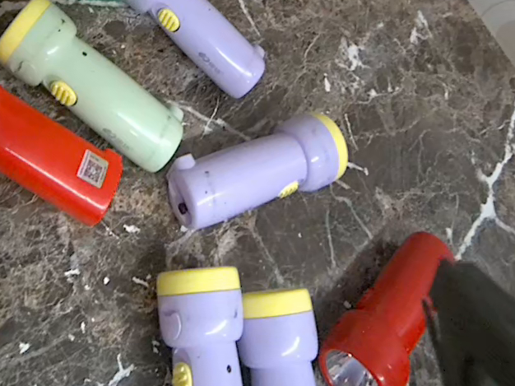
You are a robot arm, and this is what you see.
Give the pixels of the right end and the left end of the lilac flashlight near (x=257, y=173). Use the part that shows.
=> (x=344, y=139) and (x=171, y=206)
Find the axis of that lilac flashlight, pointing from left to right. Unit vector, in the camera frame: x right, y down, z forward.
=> (0.79, -0.31, 0.53)
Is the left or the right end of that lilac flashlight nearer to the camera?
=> Left.
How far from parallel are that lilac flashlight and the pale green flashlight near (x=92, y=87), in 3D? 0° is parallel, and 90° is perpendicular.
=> 51 deg.
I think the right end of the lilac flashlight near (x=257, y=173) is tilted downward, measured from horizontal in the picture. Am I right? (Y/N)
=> N
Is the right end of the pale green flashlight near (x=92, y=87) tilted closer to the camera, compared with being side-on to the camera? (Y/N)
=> N
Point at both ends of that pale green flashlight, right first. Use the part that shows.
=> (x=171, y=156) and (x=14, y=19)
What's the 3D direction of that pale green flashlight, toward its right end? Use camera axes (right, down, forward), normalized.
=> (0.70, 0.55, 0.45)
